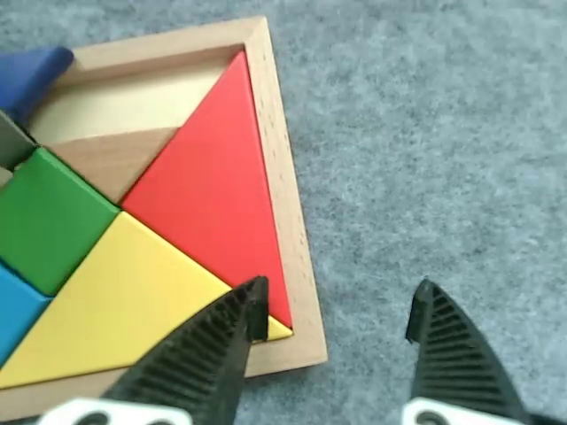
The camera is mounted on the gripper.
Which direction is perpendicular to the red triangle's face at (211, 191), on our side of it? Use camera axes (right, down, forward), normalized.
[-0.02, -0.16, -0.99]

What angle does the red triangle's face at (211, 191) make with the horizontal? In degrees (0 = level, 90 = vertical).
0°

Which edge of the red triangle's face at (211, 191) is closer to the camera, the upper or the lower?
lower

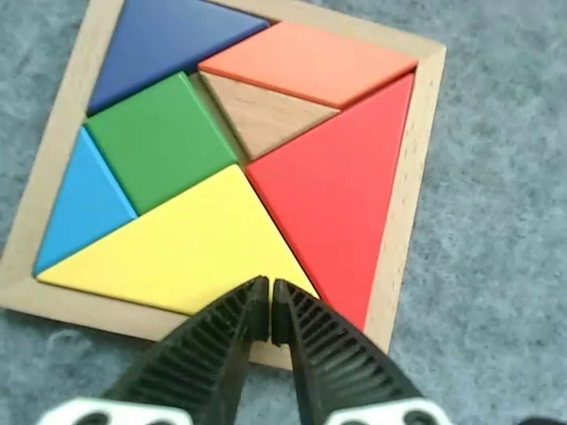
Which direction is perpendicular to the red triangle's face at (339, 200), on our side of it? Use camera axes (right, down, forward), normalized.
[0.10, -0.11, -0.99]

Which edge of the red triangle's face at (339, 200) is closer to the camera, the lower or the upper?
lower

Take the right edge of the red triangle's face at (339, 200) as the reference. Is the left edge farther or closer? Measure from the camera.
closer

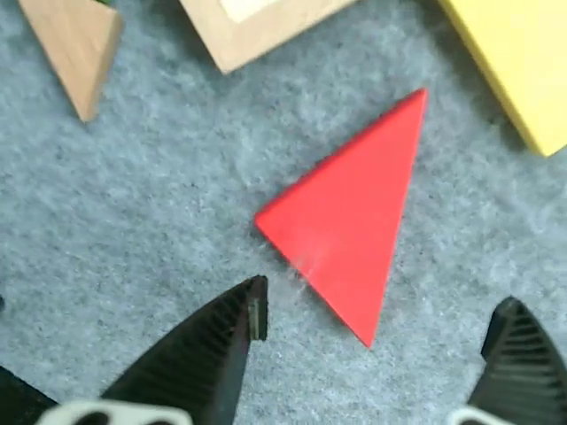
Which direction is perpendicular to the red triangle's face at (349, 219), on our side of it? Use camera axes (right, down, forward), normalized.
[-0.02, 0.39, -0.92]

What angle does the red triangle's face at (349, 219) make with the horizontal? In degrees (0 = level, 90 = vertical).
1°

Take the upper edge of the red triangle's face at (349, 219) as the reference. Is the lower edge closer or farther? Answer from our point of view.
farther

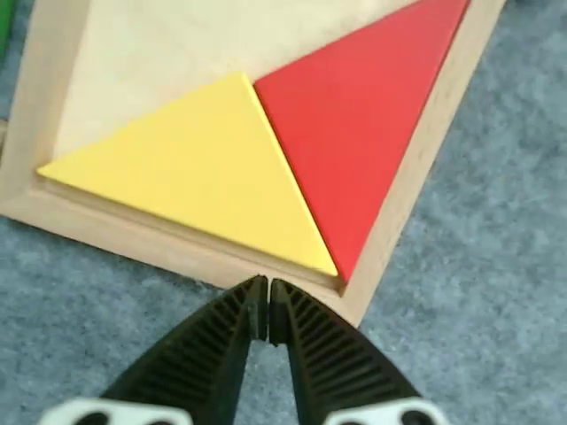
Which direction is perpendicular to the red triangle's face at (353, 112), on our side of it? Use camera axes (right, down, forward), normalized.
[-0.05, 0.17, -0.98]

